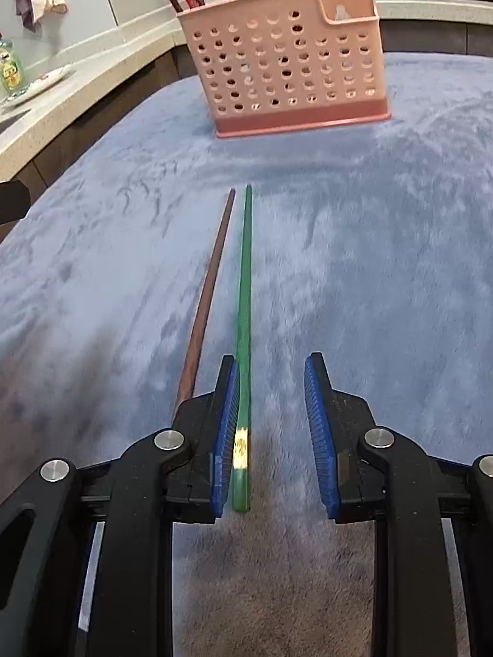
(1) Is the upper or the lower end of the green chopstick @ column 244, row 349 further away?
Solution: upper
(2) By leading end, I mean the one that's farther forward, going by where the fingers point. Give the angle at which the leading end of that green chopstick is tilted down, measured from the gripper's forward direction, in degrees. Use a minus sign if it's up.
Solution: -30
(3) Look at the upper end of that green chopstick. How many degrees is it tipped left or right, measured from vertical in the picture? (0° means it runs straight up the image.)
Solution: 1° right
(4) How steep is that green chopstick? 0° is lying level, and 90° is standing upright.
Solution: 1°
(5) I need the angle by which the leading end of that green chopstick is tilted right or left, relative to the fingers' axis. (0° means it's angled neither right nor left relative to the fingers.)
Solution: 2° left
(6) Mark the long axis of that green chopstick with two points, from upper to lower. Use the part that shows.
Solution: column 248, row 185 and column 242, row 512
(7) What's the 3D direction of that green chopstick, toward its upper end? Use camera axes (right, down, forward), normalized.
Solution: (0.02, -0.80, 0.60)
